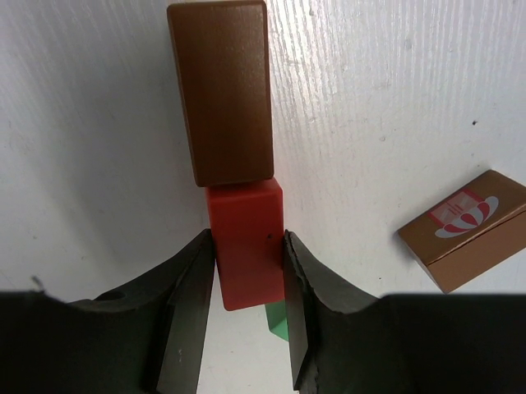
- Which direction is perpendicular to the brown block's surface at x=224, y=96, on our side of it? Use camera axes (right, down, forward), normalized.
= x=0.15, y=0.43, z=-0.89
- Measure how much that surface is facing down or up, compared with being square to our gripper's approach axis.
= 25 degrees up.
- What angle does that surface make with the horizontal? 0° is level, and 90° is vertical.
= 3 degrees.
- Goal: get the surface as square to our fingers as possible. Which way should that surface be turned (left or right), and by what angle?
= Turn it 10 degrees left.
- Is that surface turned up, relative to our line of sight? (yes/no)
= No.
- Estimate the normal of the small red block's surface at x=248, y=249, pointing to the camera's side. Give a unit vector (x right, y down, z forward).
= x=0.16, y=0.44, z=-0.89
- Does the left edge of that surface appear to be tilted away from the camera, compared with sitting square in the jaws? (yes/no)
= No.
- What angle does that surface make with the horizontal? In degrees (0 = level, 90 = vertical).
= 2 degrees.
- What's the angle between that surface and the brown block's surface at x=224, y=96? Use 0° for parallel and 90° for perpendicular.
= 1 degree.
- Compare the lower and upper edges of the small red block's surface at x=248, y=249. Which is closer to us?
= The upper edge.
